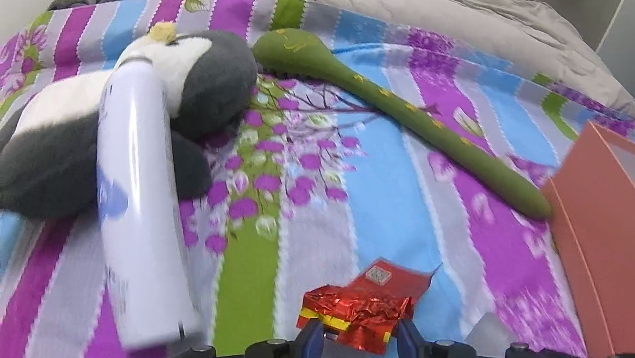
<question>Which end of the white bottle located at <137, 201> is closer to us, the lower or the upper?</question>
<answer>The lower end.</answer>
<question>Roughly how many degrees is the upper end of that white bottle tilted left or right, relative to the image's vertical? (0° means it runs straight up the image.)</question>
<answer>Left by 6 degrees.</answer>
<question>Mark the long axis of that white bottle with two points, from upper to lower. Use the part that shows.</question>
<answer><137, 57> and <164, 344></answer>
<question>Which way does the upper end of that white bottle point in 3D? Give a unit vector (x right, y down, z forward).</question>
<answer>[-0.26, -0.90, 0.34]</answer>
